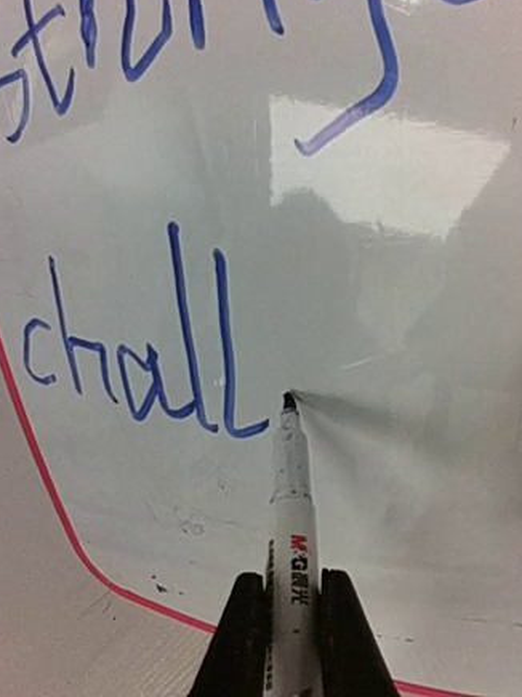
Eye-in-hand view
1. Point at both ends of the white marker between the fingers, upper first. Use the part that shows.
(290, 393) and (295, 696)
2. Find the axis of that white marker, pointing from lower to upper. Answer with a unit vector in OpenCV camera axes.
x=0.04, y=-0.49, z=0.87
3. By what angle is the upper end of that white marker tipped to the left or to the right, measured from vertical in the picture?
To the left by 1 degree
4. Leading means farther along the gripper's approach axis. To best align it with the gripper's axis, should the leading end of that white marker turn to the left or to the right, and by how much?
Turn it to the right by 1 degree
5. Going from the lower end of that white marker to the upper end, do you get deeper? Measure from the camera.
Yes
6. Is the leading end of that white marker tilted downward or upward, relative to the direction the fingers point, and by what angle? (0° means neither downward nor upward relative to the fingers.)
0 degrees
